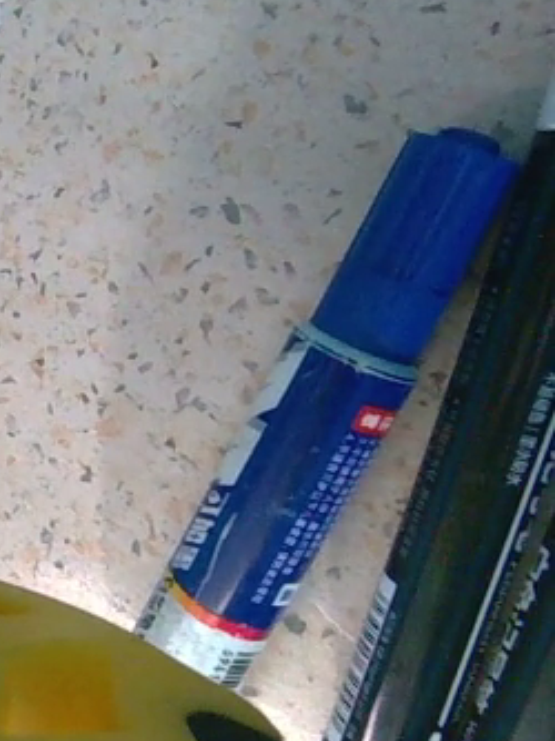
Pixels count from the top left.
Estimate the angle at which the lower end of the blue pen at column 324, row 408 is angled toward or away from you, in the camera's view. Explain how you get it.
Ends: lower column 177, row 659; upper column 482, row 135
Axis, upper to lower (right, down, forward): (-0.45, 0.88, 0.17)
Result: 11° away from me.
